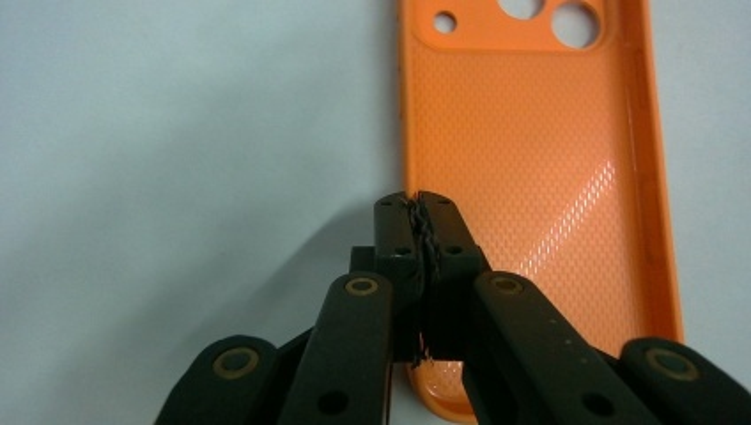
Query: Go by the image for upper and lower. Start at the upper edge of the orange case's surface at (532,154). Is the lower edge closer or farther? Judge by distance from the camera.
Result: Closer
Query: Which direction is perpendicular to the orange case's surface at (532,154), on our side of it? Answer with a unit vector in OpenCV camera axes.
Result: [0.06, -0.12, -0.99]
